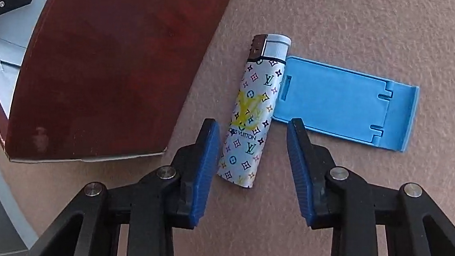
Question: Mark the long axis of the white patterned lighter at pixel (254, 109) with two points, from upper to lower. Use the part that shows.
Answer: (272, 32) and (235, 184)

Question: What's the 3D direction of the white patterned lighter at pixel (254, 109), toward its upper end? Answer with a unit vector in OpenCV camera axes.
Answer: [0.24, -0.96, -0.10]

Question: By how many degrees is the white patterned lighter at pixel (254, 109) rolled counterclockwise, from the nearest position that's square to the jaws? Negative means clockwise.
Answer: -15

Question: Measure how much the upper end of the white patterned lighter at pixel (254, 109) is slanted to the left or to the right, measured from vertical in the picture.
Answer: to the right by 14°

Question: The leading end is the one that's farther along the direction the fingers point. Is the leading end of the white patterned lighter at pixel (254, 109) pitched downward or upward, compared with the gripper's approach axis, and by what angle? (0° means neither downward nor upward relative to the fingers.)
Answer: upward by 64°

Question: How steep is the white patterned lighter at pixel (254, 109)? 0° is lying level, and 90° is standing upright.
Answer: 1°

